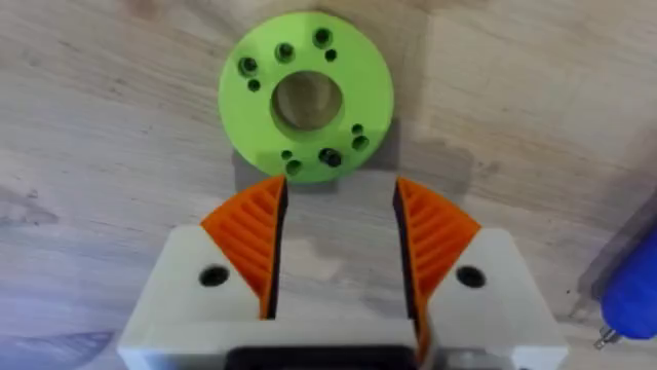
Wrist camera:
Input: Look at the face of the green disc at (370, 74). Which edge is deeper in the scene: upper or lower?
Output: Lower.
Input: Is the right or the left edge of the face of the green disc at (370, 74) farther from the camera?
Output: Right.
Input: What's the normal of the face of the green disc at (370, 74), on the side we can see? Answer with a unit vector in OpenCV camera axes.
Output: [0.08, 0.45, -0.89]
